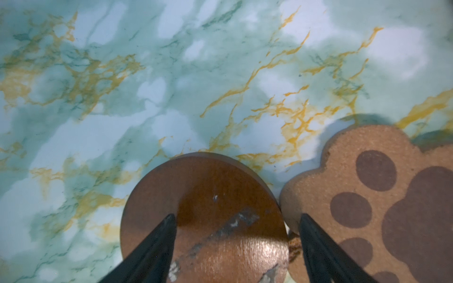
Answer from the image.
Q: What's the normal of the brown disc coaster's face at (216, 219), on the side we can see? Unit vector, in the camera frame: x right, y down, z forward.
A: [-0.12, 0.12, -0.99]
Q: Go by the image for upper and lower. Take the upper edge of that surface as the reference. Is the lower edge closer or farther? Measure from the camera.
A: farther
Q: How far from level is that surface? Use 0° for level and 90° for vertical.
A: 1 degree
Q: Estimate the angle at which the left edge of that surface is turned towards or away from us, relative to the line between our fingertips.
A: away by 4 degrees
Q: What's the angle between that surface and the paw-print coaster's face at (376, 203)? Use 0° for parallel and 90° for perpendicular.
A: 4 degrees
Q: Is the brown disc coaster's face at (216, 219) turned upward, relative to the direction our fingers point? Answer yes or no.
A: yes
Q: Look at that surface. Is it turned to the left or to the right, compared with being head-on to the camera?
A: left
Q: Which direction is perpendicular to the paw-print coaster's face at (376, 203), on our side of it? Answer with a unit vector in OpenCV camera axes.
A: [-0.19, 0.14, -0.97]
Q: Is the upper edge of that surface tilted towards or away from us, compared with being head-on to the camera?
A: towards
